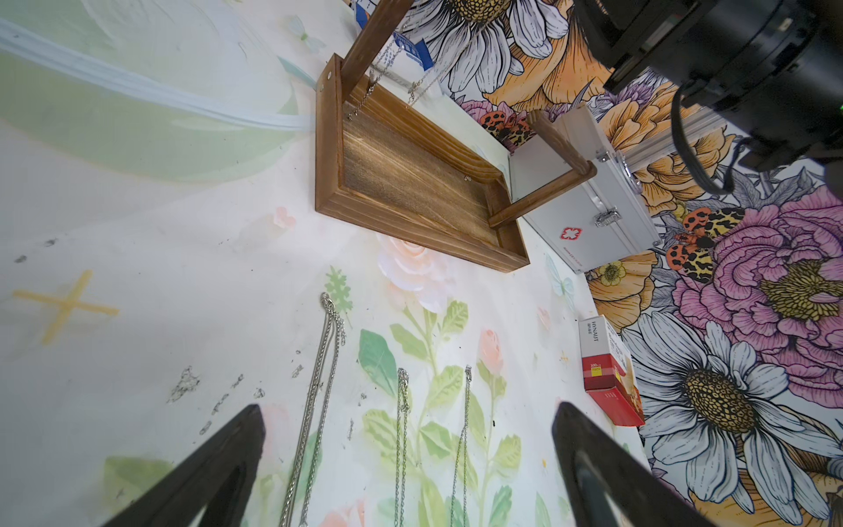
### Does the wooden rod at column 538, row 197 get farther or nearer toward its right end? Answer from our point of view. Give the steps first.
Ends: right column 595, row 165; left column 489, row 225
Axis, left to right (right, down, forward): [0.69, -0.36, -0.63]
Result: nearer

